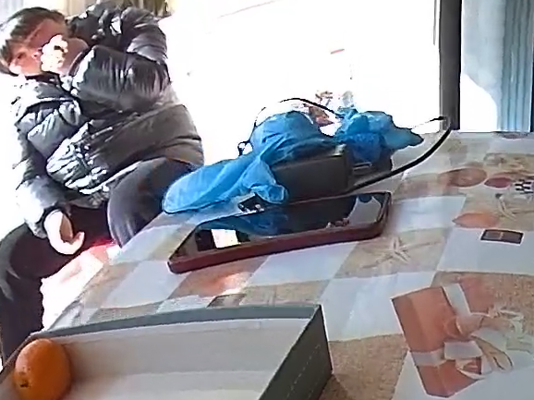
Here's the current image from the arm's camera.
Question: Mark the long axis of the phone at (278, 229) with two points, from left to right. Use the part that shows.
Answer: (167, 257) and (391, 211)

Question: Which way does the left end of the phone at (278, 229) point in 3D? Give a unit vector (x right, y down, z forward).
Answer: [-0.95, 0.14, 0.27]

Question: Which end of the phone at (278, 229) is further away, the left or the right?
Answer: Left.

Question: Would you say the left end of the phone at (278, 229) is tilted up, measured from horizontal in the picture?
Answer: No.

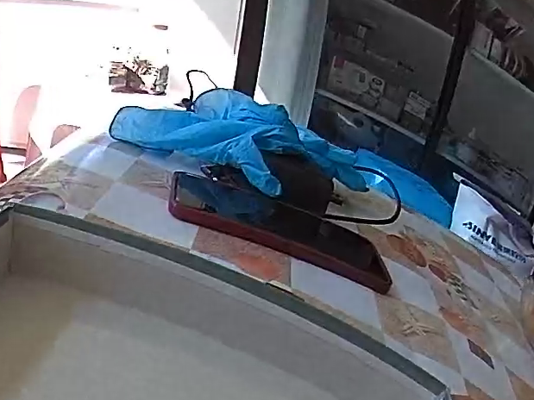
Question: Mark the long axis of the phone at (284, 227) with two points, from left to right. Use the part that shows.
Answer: (170, 190) and (394, 277)

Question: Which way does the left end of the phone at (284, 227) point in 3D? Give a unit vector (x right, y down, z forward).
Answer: [-0.95, -0.29, -0.14]

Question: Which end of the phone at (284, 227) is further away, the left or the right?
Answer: Right.

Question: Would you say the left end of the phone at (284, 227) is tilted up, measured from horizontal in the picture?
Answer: Yes.

